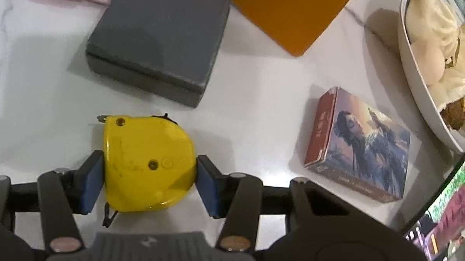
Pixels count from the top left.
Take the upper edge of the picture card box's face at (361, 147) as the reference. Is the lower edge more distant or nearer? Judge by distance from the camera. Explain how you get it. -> Normal (right, down, forward): x=0.30, y=-0.27, z=-0.92
Result: Nearer.
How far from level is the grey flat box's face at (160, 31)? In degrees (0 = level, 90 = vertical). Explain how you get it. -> Normal (right, down, forward): x=0.31, y=-0.25, z=-0.92
Up: x=0.30, y=-0.27, z=-0.91
Result: 1 deg.
